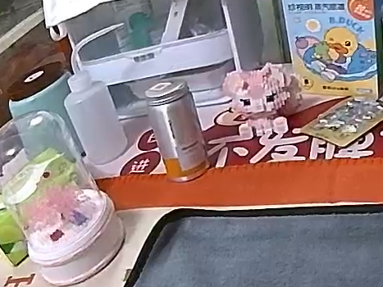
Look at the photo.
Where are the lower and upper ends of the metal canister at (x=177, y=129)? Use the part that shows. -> (x=191, y=178) and (x=164, y=79)
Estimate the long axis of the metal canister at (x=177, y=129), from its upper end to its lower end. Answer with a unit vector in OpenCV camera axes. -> [0.26, 0.89, 0.37]
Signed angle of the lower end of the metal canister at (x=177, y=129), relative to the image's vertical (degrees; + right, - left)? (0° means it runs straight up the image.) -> 15
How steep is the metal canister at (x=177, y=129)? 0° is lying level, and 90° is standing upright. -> 83°
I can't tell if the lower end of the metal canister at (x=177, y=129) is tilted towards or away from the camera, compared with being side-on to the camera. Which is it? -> away
